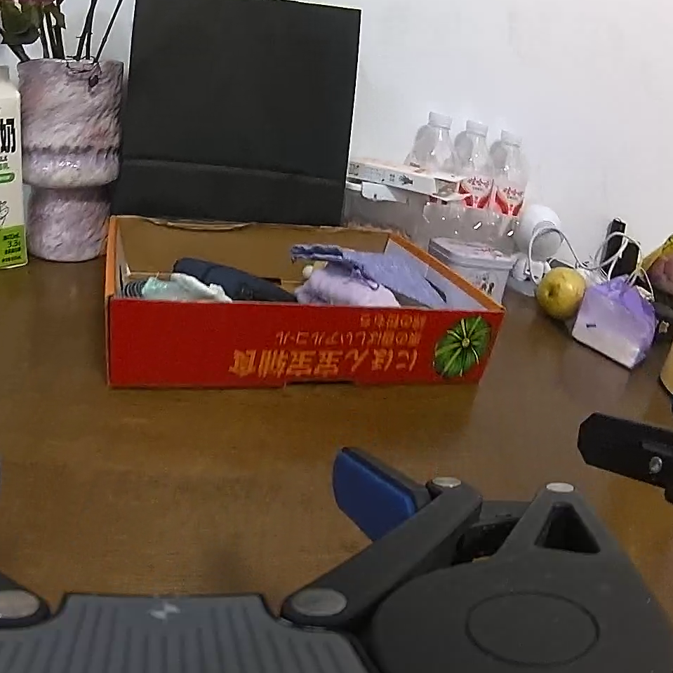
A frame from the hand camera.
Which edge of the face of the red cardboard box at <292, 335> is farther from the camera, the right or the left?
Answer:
right
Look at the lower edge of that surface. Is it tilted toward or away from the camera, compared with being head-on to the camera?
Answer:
away
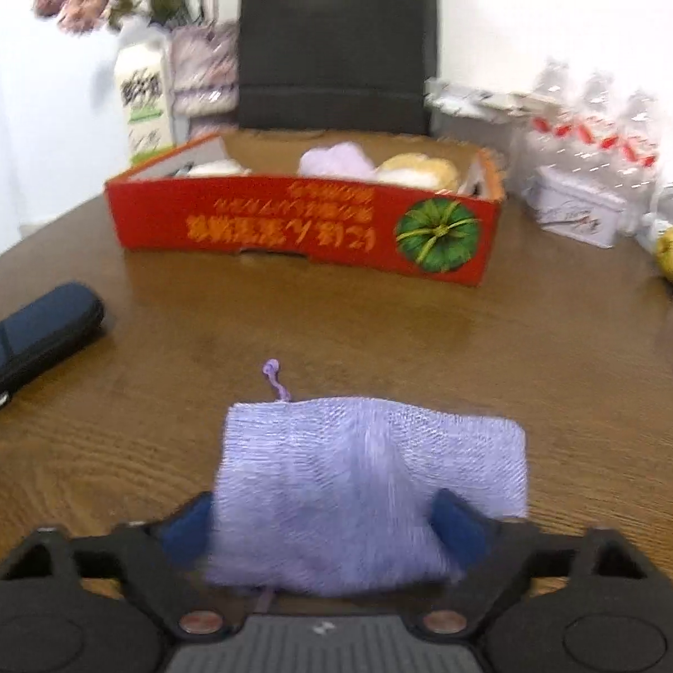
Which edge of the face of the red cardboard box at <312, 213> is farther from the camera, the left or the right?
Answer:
left
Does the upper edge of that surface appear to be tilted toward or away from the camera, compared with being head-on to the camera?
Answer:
toward
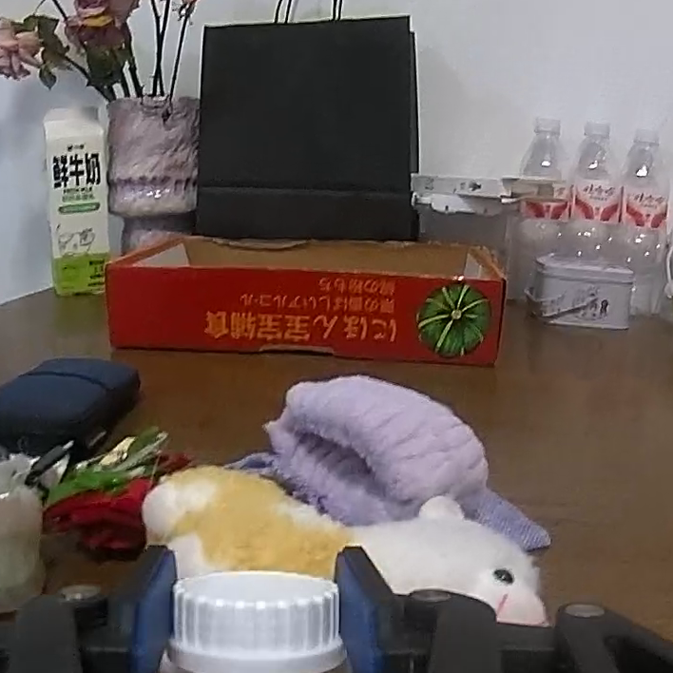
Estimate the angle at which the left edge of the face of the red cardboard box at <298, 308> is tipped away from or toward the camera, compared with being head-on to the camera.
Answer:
away by 8 degrees
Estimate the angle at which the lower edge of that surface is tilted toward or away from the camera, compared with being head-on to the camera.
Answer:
away by 14 degrees
